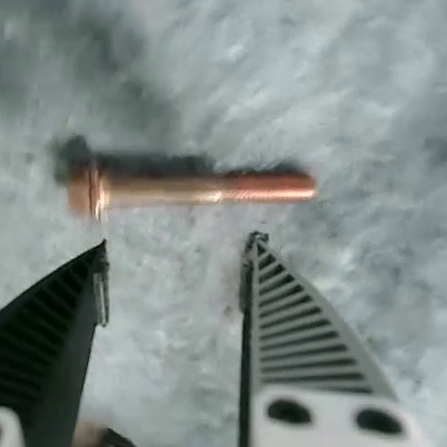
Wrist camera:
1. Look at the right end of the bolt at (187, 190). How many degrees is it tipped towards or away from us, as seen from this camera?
1 degree away
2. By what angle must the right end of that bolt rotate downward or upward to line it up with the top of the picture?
Turn it 2 degrees down
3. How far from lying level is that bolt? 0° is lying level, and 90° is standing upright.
0 degrees
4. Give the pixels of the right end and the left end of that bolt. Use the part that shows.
(315, 186) and (68, 194)
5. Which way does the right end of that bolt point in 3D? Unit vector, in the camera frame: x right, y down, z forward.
(1.00, -0.03, 0.09)
